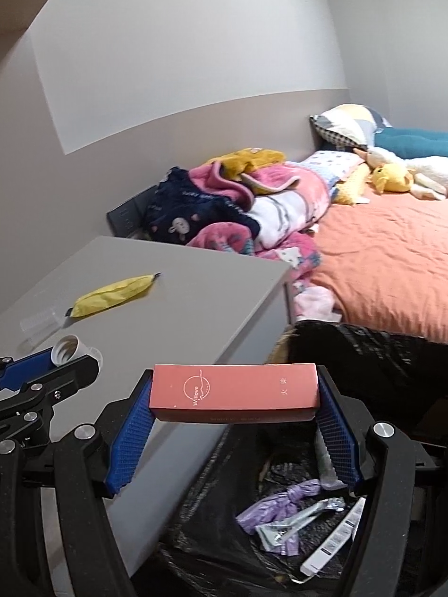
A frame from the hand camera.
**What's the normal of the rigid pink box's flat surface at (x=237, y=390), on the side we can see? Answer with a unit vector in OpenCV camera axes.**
[-0.05, -0.61, -0.79]

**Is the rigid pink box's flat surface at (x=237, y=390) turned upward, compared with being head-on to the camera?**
Yes

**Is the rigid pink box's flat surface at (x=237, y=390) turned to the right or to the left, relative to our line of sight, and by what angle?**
1° left

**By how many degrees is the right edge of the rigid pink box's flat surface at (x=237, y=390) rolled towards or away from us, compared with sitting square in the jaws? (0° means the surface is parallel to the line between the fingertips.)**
1° towards

